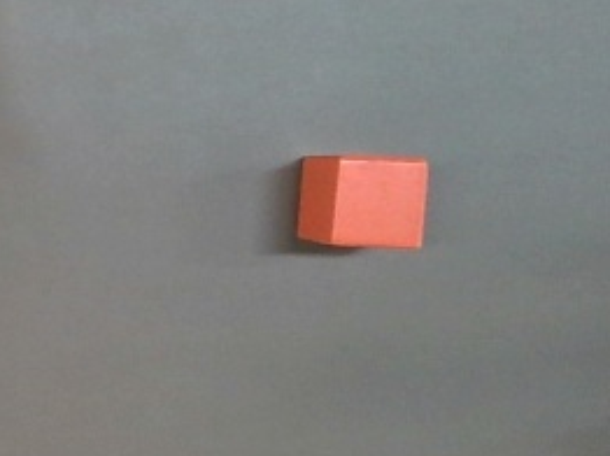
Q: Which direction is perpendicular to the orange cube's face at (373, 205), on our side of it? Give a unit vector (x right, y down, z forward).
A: x=0.38, y=0.03, z=-0.92
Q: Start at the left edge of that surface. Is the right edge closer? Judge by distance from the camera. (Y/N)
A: N
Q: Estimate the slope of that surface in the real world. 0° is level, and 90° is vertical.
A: 3 deg
